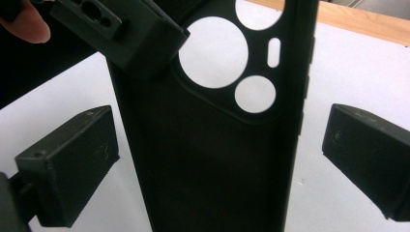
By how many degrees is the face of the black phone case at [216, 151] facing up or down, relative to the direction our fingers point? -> Down by 7 deg
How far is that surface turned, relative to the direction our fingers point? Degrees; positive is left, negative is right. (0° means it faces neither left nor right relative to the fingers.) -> 9
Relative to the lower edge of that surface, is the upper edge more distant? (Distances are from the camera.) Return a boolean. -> False
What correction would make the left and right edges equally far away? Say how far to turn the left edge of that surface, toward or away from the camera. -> Turn it toward the camera by 7 deg
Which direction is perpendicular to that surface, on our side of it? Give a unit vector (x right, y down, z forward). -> x=-0.15, y=0.41, z=-0.90
